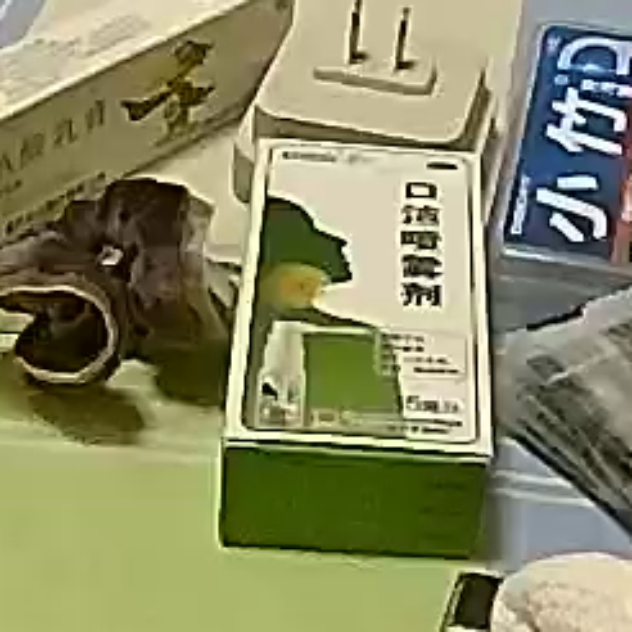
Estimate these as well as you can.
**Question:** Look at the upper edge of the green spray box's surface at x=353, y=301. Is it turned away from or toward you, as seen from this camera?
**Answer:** away

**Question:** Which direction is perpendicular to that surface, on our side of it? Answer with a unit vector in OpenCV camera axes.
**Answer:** (0.06, -0.78, -0.62)

